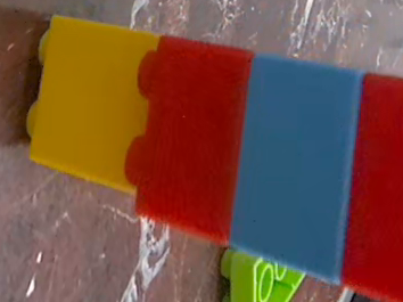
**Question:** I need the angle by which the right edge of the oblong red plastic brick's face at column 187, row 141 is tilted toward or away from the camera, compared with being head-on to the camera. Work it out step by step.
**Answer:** Normal (right, down, forward): x=-0.56, y=-0.02, z=-0.83
Result: Toward by 35 degrees.

